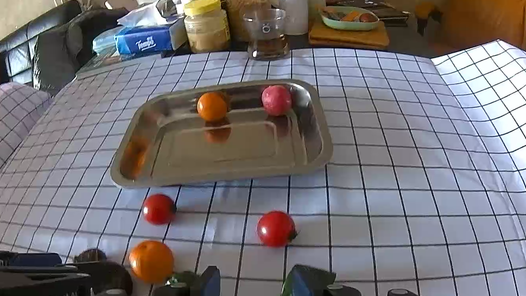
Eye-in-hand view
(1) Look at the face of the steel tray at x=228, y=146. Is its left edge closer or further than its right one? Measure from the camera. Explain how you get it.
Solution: Normal (right, down, forward): x=-0.09, y=-0.73, z=-0.68
Result: Further.
